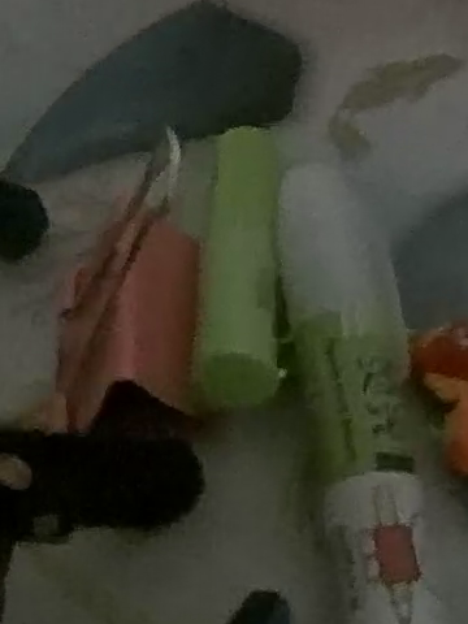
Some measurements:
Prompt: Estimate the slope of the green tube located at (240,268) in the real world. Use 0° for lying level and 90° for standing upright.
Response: 9°

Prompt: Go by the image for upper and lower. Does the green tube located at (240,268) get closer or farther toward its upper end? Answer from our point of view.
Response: farther

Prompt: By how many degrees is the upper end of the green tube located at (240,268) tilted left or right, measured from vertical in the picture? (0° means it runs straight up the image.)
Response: right by 3°

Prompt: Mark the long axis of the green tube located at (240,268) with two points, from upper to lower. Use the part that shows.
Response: (249,127) and (234,409)

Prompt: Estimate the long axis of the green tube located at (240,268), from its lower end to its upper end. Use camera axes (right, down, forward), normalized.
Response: (0.03, -0.68, 0.73)

